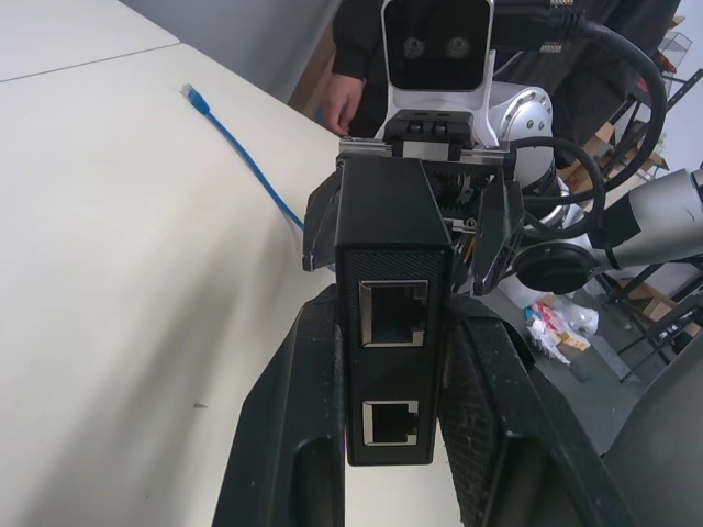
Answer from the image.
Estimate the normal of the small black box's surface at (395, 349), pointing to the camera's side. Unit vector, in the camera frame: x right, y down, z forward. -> x=-0.06, y=0.38, z=-0.92
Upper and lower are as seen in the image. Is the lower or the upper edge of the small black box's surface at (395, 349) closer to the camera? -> The upper edge.
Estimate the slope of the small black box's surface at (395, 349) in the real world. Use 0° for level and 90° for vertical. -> 81°.
